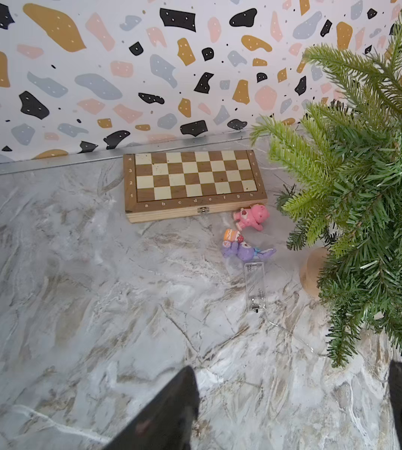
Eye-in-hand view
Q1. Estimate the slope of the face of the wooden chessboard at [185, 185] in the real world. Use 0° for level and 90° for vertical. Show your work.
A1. Normal (right, down, forward): [-0.05, -0.49, -0.87]
Up: [-0.05, -0.51, -0.86]
Result: 1°

